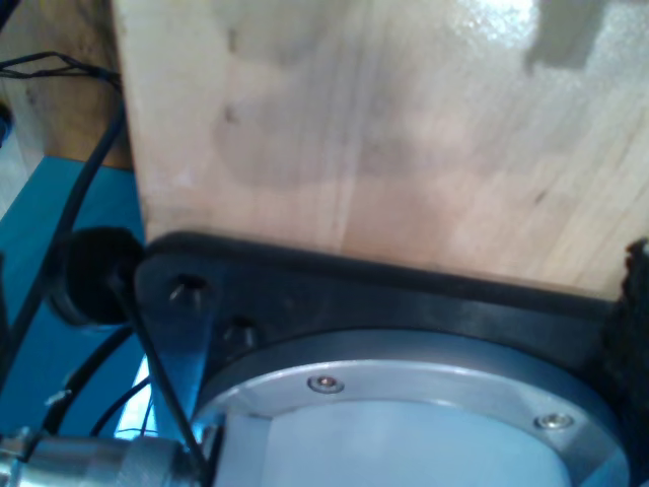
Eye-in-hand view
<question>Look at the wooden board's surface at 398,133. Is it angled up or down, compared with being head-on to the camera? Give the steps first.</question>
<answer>Normal (right, down, forward): [-0.10, 0.71, -0.70]
Result: down</answer>
